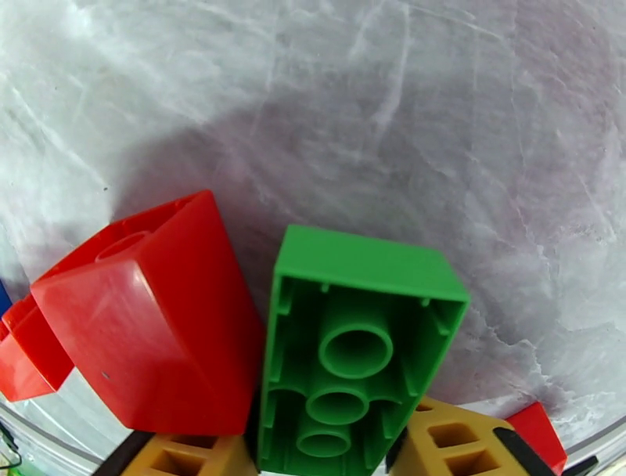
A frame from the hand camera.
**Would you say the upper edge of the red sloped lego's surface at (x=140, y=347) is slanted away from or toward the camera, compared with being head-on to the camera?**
toward the camera

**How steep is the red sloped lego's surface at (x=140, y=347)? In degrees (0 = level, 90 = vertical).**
3 degrees

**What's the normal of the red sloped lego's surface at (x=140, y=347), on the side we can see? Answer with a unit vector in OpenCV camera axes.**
[0.01, 0.37, -0.93]

